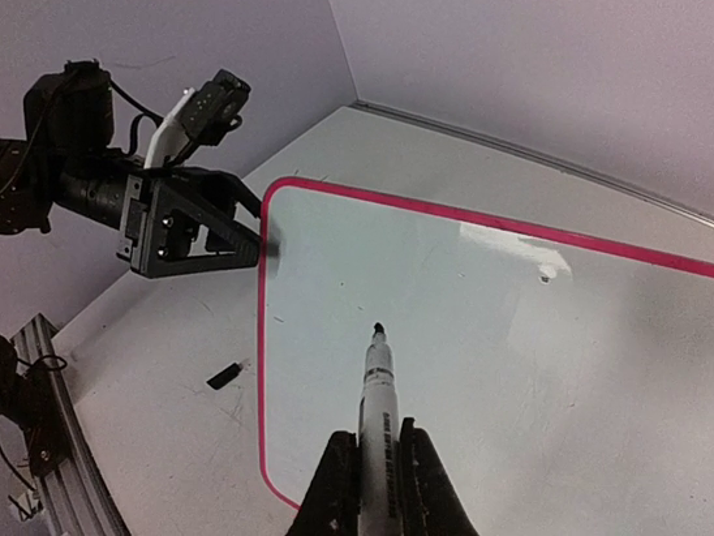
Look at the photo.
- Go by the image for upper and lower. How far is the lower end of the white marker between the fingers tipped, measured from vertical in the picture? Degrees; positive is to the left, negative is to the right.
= 1
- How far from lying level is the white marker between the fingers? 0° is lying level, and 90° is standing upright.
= 27 degrees.
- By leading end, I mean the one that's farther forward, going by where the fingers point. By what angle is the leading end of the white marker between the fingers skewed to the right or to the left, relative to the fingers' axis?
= To the right by 1 degree.
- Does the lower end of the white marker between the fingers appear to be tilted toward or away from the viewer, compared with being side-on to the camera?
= Toward the viewer.
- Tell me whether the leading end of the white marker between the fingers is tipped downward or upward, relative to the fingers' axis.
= Downward.
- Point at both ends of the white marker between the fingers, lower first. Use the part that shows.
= (x=376, y=535) and (x=381, y=322)
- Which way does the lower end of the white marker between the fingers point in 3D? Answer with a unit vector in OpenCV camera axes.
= (-0.06, 0.37, -0.93)
